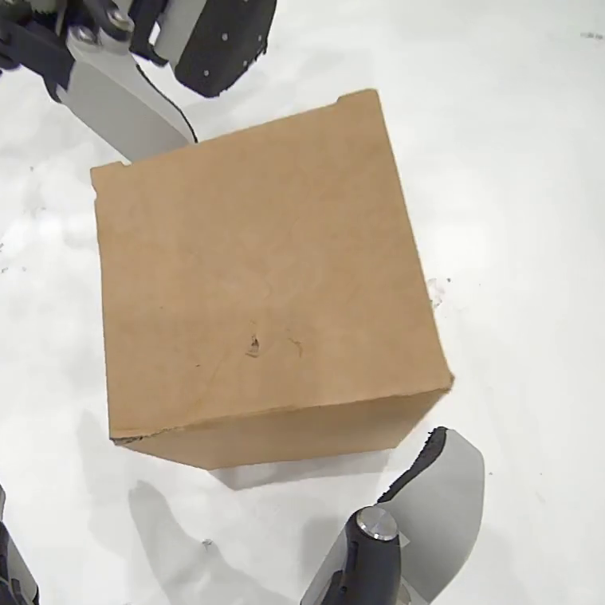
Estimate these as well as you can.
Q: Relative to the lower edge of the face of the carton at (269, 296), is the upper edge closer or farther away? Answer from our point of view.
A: farther away
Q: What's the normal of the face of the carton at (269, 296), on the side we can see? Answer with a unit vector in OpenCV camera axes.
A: x=-0.04, y=-0.43, z=-0.90
